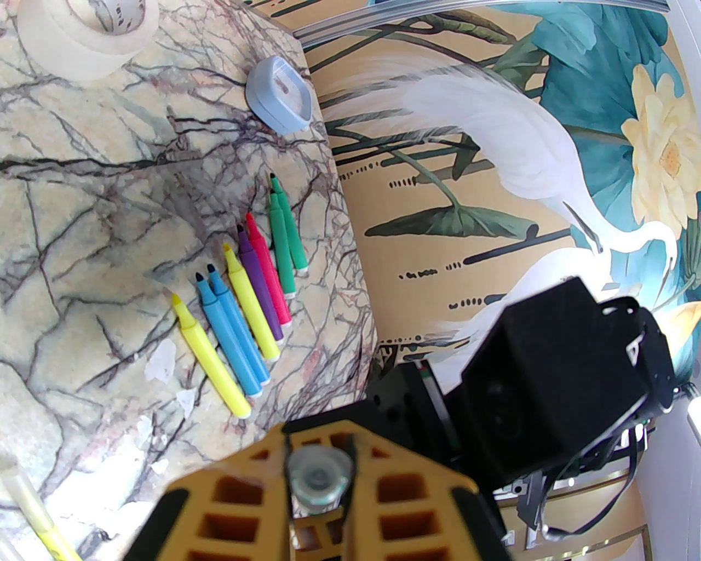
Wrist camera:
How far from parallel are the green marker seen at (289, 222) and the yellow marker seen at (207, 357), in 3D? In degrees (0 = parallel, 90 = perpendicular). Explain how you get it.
Ends: upper (274, 172); lower (304, 272)
Axis, lower to upper (right, down, forward): x=-0.26, y=-0.94, z=-0.22
Other ends: upper (172, 294); lower (246, 418)
Other axis, lower to upper: x=-0.28, y=-0.85, z=-0.44
Result: 13 degrees
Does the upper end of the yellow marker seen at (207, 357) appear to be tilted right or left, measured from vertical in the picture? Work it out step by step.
Ends: upper (172, 294); lower (246, 418)
Result: left
